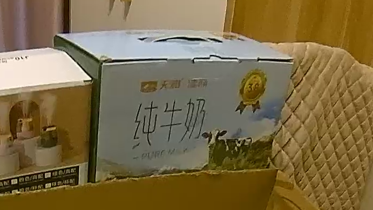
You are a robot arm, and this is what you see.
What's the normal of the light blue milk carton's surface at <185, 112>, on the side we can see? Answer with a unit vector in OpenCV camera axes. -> [0.58, 0.37, -0.73]
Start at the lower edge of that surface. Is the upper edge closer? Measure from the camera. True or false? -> True.
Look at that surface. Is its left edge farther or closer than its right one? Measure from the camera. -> Closer.
